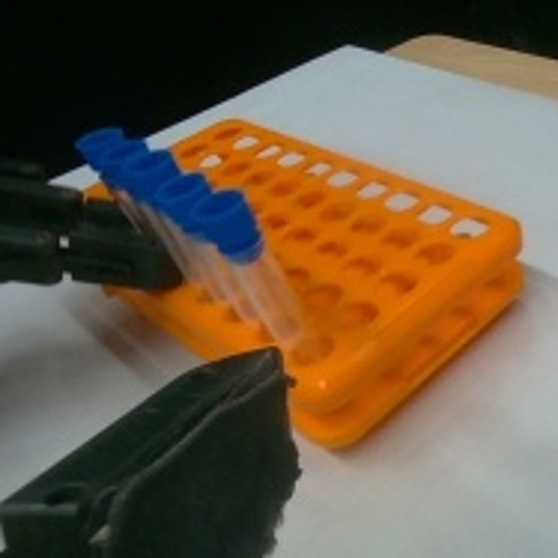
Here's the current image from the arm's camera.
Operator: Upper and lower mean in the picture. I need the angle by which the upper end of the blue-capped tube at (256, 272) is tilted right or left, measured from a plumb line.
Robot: 1° left
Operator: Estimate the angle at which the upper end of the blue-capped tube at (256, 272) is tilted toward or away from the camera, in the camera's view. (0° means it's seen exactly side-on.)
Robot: 39° toward
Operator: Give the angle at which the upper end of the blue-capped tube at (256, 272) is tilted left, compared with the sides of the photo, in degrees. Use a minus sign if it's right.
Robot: 29
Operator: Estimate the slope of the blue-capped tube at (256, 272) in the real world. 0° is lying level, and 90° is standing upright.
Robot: 83°
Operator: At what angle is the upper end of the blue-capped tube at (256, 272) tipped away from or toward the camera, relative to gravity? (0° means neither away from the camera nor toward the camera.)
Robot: 7° toward
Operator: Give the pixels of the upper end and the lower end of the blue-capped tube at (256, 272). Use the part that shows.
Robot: (212, 193) and (297, 345)
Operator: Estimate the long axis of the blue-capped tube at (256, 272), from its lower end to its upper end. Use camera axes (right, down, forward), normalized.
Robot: x=-0.33, y=-0.69, z=-0.64
